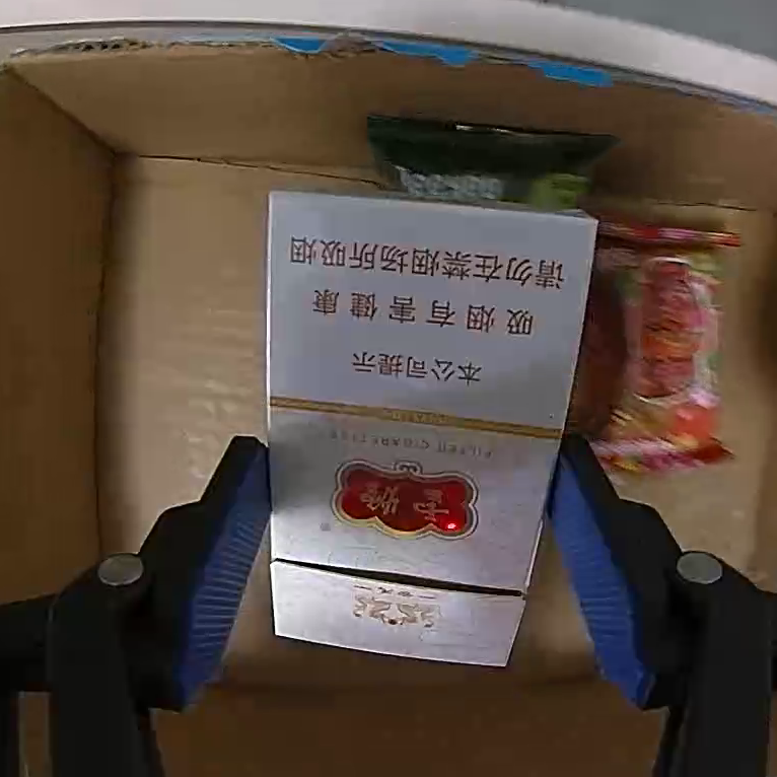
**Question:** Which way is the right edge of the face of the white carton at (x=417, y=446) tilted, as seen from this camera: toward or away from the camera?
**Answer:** Toward

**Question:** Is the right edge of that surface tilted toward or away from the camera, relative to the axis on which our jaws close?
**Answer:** Toward

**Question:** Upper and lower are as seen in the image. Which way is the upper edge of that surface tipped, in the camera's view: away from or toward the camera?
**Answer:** Toward

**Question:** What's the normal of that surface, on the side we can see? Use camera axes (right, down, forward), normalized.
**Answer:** x=-0.21, y=0.41, z=-0.89

